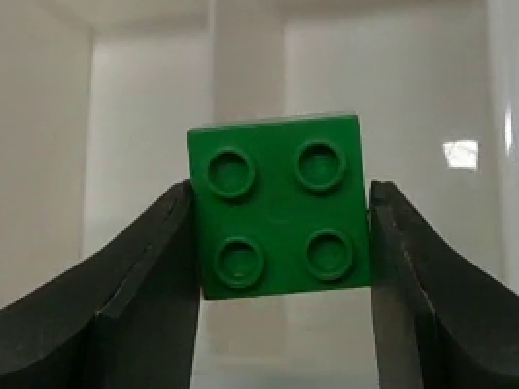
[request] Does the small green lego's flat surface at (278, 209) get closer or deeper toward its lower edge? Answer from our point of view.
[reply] Deeper
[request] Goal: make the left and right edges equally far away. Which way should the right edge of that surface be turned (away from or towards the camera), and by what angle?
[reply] Turn it away from the camera by 1°
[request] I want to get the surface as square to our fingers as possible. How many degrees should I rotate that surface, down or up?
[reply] Turn it down by 42°
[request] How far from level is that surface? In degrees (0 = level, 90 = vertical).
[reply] 28°
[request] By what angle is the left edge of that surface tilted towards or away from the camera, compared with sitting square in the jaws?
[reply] Towards by 2°
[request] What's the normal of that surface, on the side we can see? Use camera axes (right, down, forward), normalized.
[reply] x=-0.05, y=0.25, z=-0.97
